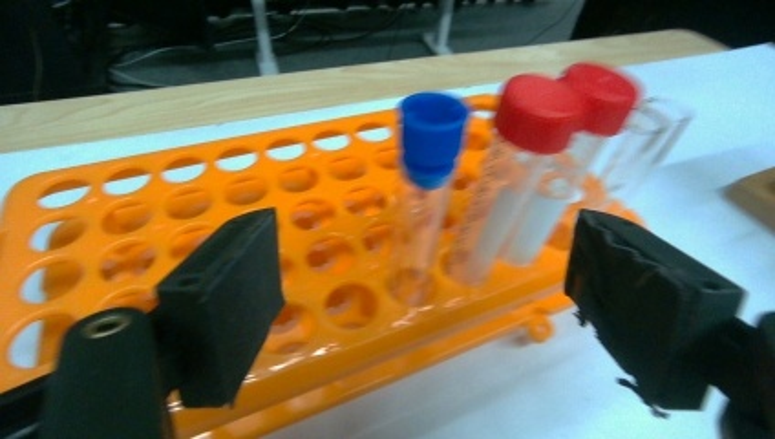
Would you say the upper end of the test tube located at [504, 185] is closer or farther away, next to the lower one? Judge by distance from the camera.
closer
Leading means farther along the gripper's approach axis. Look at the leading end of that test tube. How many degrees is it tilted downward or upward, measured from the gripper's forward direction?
down by 56 deg
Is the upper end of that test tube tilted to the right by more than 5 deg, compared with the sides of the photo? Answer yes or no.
yes
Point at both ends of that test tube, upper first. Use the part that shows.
[555, 80] and [458, 281]
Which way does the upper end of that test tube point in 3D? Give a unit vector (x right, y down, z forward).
[0.11, -0.63, -0.77]
